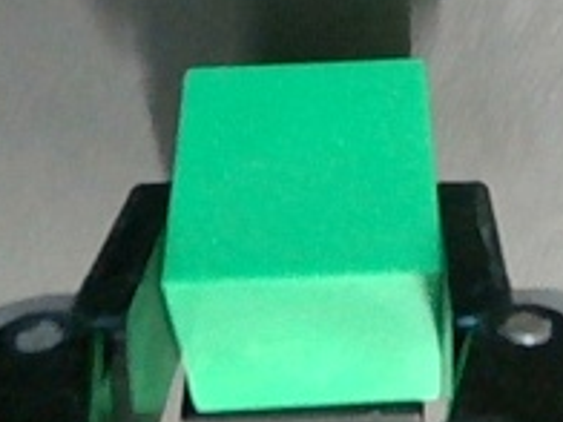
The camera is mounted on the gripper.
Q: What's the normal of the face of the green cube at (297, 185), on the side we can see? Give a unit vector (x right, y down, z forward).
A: [-0.13, -0.52, -0.85]
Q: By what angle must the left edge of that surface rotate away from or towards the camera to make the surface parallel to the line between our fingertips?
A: turn it towards the camera by 3 degrees
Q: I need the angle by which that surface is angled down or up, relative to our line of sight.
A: up by 33 degrees
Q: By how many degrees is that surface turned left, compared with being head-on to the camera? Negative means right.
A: 8
